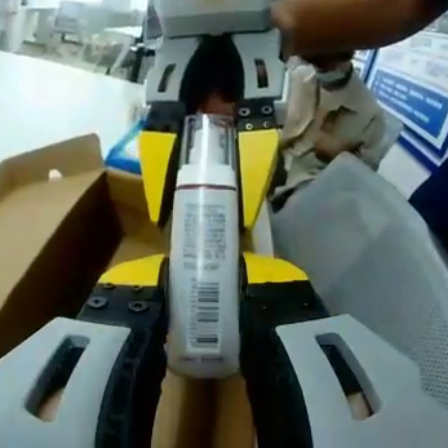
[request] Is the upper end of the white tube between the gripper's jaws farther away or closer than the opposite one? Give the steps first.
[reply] Ends: upper <209, 115>; lower <202, 377>
Axis, lower to upper (right, down, forward): [-0.01, -0.95, 0.32]
Result: farther away
